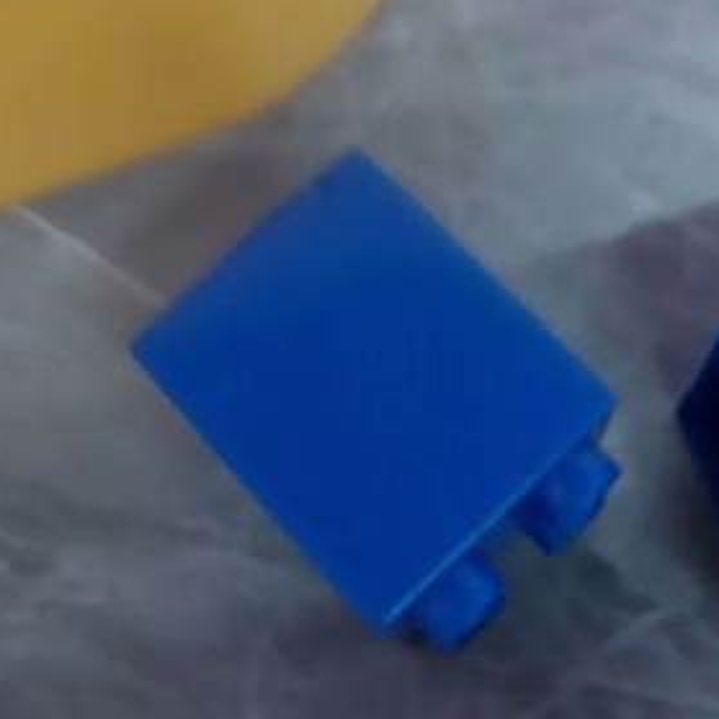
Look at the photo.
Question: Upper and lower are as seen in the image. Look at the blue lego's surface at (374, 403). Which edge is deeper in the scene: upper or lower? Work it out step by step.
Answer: Normal (right, down, forward): (-0.14, -0.29, -0.95)
Result: Upper

